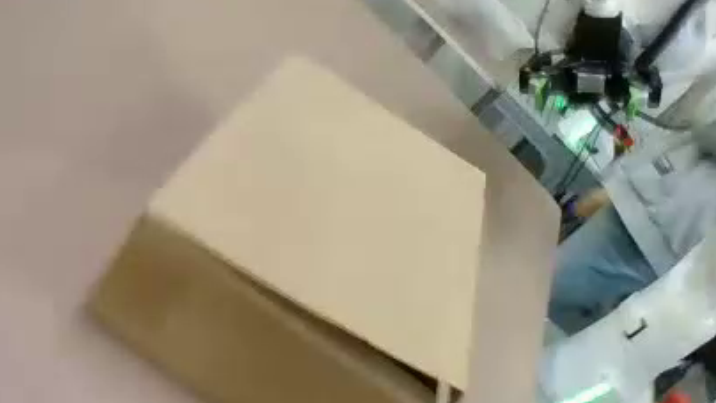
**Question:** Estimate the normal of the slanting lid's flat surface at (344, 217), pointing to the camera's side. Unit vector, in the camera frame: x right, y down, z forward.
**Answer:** [0.49, -0.69, -0.53]

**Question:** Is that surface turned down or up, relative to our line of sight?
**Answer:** Up.

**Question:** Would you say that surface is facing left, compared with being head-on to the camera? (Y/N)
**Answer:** N

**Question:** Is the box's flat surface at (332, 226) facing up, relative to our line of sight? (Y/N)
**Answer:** Y

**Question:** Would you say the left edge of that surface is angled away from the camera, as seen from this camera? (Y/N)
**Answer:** N

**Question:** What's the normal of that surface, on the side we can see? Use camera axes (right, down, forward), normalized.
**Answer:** [0.49, -0.69, -0.53]

